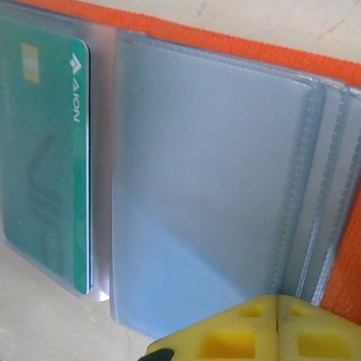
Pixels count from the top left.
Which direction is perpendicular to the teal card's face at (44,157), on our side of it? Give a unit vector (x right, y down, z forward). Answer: x=-0.67, y=0.22, z=-0.71
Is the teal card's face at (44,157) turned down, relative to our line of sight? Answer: Yes.
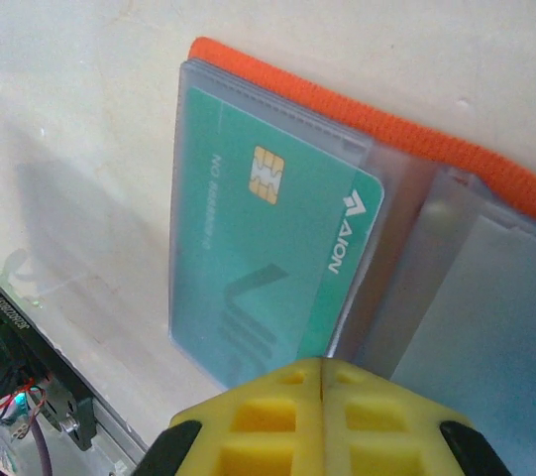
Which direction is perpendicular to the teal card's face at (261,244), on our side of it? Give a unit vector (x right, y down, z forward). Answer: x=-0.67, y=0.31, z=-0.67
